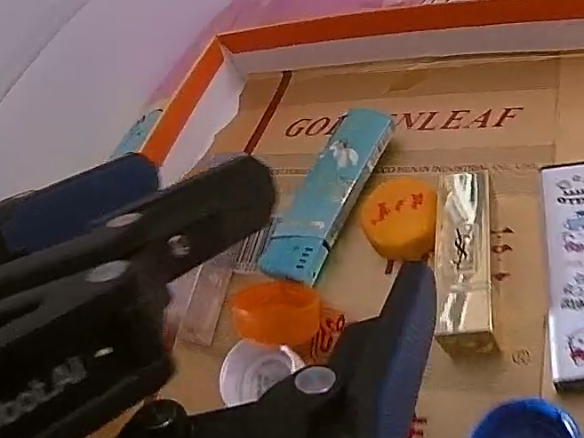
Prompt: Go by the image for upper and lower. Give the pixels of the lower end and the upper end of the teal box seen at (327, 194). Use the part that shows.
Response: (282, 283) and (375, 106)

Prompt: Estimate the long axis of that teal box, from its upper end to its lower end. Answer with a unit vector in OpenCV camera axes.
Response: [-0.46, 0.83, -0.33]

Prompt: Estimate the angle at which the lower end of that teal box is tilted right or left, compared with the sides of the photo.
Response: left by 28°

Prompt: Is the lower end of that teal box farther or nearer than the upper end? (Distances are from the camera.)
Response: nearer

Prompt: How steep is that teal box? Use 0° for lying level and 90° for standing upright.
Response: 3°

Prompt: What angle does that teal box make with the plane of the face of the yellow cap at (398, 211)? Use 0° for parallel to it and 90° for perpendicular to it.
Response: 1°

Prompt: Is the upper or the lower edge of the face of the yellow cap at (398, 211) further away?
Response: upper

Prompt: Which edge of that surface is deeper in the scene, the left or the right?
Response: left

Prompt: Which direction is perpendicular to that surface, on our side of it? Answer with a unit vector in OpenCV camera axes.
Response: [-0.43, -0.51, -0.75]

